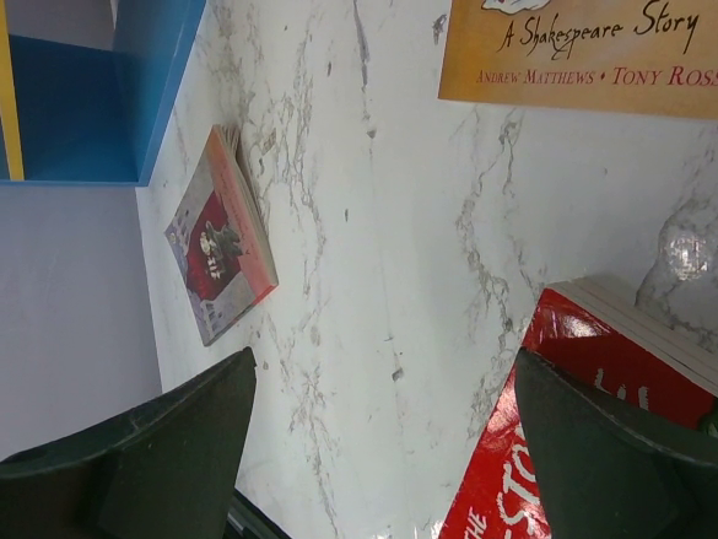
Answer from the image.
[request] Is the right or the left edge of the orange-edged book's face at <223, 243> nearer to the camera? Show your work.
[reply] Normal (right, down, forward): [-0.80, 0.19, -0.57]
Result: The right edge.
